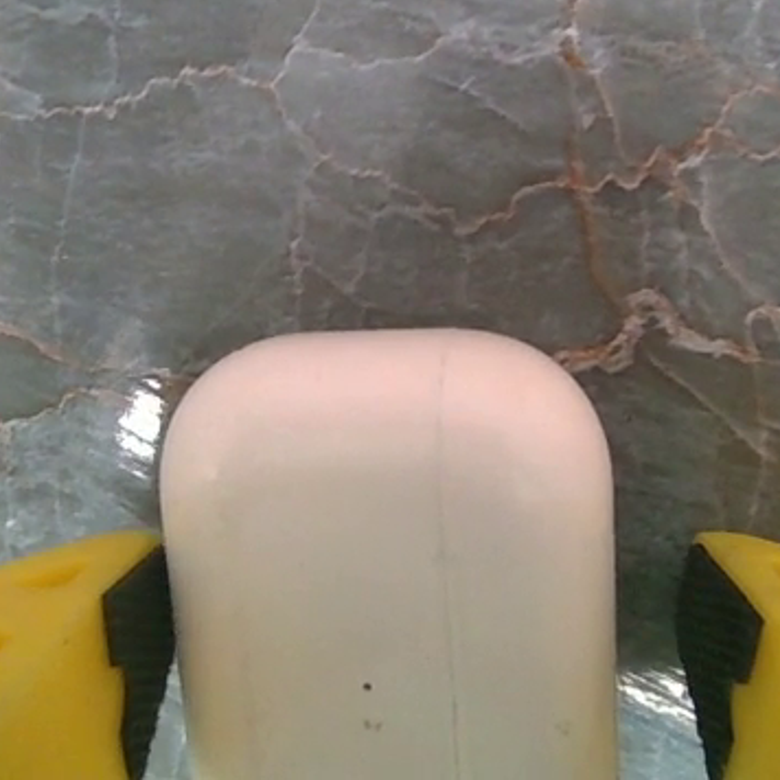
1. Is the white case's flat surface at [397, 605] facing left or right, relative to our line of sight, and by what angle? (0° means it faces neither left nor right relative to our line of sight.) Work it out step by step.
Normal (right, down, forward): [-0.11, 0.26, -0.96]
Result: left by 6 degrees
